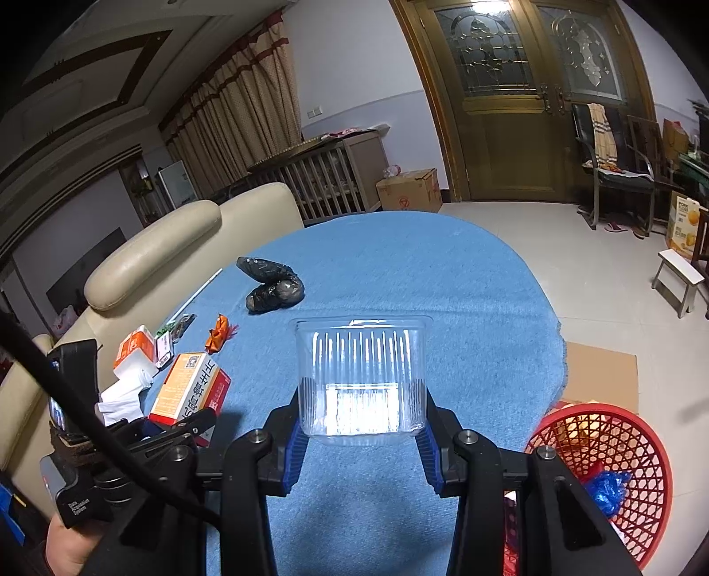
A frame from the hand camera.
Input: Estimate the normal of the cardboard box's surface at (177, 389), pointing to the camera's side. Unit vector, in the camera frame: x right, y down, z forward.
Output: x=-0.24, y=-0.77, z=-0.59
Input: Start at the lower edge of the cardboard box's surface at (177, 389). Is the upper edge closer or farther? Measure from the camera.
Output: farther
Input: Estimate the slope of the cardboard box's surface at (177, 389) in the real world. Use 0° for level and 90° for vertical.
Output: 7 deg
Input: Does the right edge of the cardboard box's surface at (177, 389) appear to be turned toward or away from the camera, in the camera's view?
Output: toward the camera
